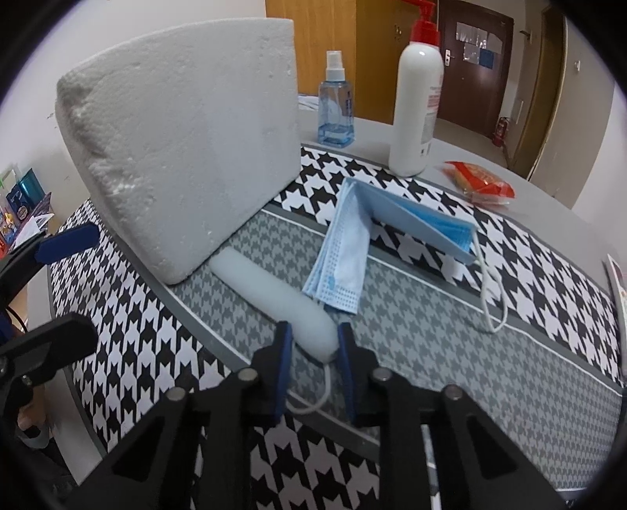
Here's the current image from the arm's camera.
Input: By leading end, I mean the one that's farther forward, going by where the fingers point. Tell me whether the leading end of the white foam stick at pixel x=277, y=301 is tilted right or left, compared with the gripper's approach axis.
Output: Left.
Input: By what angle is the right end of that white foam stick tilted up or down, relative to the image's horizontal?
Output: Down by 37°.
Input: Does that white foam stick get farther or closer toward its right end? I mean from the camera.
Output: Closer.
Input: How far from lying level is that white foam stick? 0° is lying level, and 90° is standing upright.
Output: 3°.
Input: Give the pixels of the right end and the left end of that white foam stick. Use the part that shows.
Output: x=341, y=347 and x=215, y=252
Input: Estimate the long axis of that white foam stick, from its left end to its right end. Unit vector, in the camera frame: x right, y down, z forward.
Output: x=0.76, y=0.43, z=-0.48
